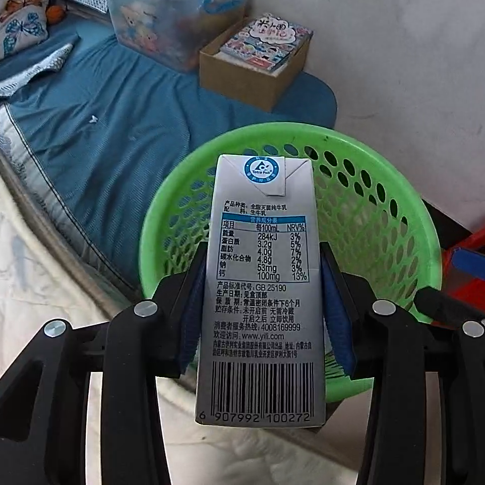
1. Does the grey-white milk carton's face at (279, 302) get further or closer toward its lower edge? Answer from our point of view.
Closer.
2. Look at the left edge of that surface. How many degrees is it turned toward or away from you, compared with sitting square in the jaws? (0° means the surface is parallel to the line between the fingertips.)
6° toward.
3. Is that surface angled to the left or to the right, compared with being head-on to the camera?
Right.
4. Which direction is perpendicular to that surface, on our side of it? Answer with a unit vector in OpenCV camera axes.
x=0.07, y=-0.40, z=-0.91
